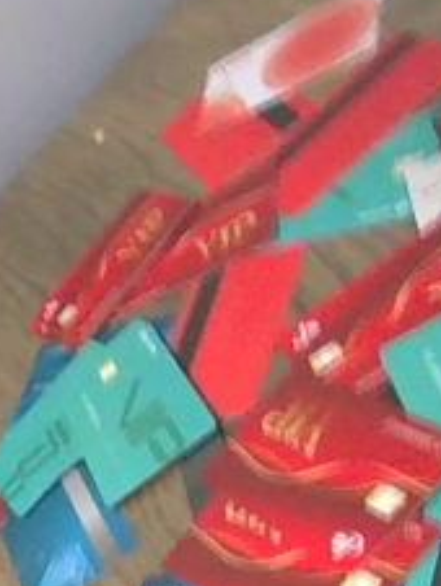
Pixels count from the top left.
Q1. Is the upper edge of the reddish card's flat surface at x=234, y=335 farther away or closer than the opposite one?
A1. farther away

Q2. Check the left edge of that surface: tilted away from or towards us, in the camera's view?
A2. away from us

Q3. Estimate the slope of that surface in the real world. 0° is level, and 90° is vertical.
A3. 1°

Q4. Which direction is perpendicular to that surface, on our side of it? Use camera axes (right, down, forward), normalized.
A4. [-0.59, -0.58, -0.56]

